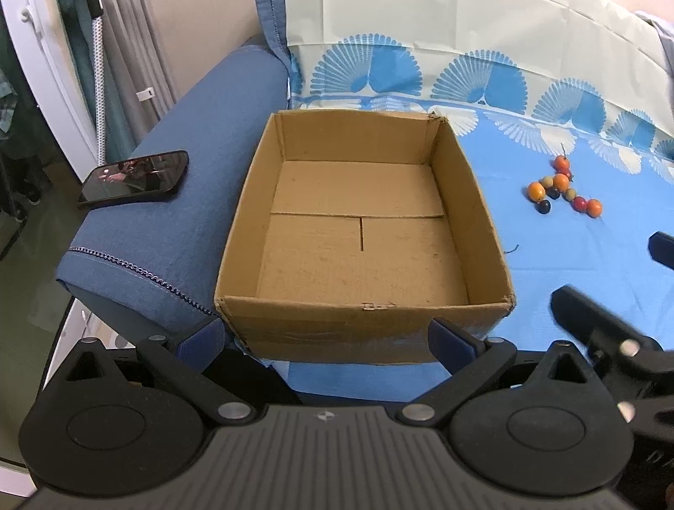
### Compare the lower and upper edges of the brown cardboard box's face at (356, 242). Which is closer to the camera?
The lower edge.

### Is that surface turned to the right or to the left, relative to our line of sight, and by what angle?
To the right by 3°.

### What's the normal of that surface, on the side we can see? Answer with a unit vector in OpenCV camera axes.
(-0.01, -0.58, -0.81)

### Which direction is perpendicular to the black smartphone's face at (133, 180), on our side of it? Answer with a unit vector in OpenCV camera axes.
(0.05, -0.57, -0.82)

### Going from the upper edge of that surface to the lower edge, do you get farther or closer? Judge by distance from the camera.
Closer.

